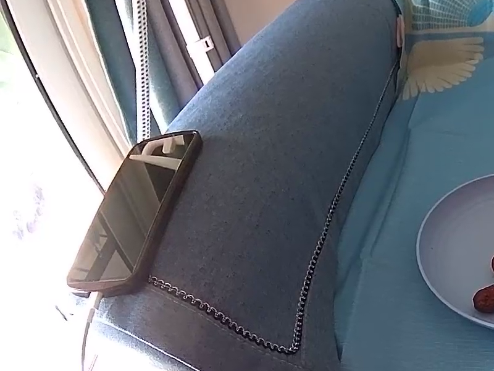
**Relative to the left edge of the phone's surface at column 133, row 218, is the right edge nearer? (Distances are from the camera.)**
yes

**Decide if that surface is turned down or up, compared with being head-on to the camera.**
up

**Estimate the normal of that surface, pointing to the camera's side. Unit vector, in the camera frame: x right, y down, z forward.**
(-0.28, -0.74, -0.61)

